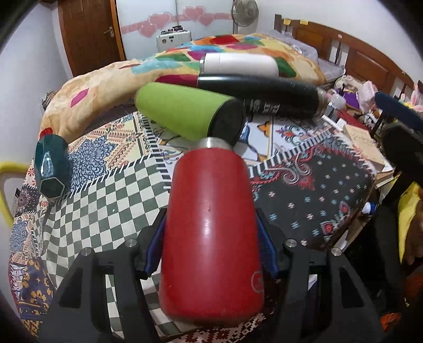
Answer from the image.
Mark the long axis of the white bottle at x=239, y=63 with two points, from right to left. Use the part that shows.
x=279, y=68 and x=199, y=63
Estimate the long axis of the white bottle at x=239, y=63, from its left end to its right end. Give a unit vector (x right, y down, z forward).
x=0.99, y=0.06, z=-0.10
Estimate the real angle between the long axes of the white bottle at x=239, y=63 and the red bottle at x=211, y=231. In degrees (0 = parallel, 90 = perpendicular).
85°
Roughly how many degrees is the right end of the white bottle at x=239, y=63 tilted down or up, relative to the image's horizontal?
3° down
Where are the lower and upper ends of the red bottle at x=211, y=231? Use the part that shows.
x=207, y=323 and x=214, y=137
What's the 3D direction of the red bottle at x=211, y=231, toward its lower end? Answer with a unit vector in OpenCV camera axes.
x=-0.03, y=0.74, z=-0.68
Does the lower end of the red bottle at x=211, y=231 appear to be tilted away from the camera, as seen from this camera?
no
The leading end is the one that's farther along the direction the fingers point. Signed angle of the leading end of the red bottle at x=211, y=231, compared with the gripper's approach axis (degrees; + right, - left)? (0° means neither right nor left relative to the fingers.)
2
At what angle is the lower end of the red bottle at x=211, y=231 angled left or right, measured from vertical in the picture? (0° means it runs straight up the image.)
2° left
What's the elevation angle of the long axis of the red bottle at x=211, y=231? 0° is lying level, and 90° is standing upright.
3°
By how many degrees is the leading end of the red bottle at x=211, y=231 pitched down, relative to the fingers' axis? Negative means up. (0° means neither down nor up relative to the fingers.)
-32
